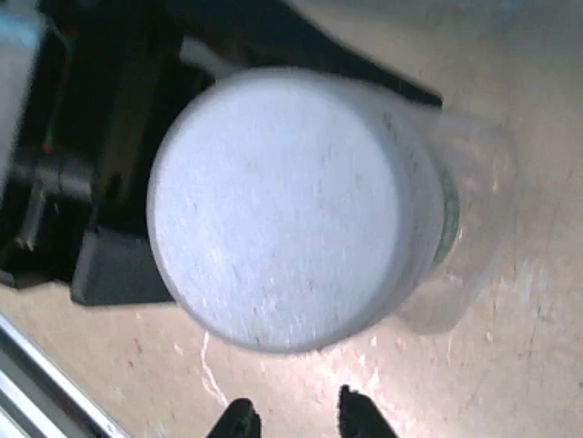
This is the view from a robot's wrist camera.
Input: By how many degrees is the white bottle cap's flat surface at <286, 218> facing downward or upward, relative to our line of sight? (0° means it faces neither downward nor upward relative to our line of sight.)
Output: 5 degrees down
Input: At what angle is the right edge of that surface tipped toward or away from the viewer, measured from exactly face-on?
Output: 19 degrees toward
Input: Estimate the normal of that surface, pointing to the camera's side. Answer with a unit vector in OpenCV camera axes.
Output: (-0.32, 0.08, -0.94)
